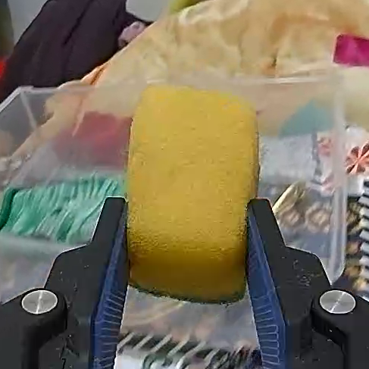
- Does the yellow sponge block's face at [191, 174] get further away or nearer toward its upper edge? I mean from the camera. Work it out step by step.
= Normal (right, down, forward): [0.03, -0.51, -0.86]
Result: Further away
